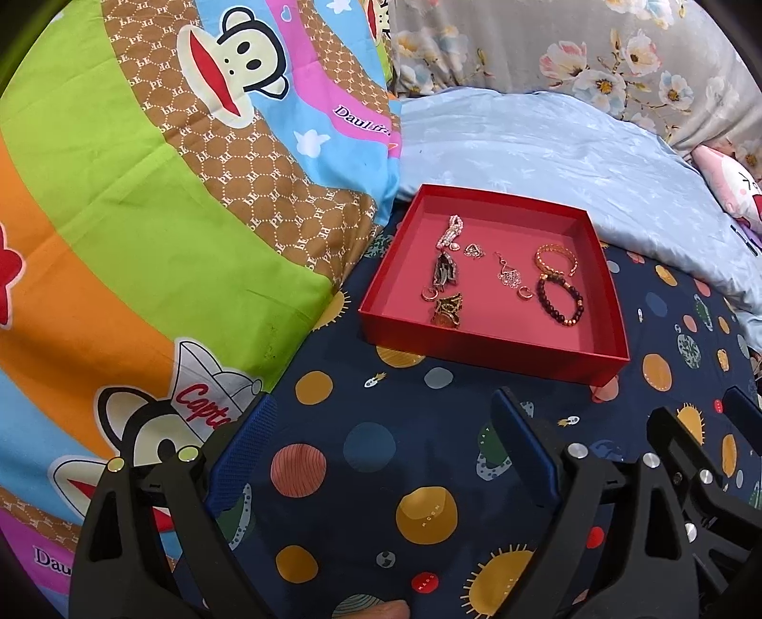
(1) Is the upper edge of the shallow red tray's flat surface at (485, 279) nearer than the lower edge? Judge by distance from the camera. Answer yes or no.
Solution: no
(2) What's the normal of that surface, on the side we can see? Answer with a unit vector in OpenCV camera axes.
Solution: [-0.12, -0.63, -0.77]
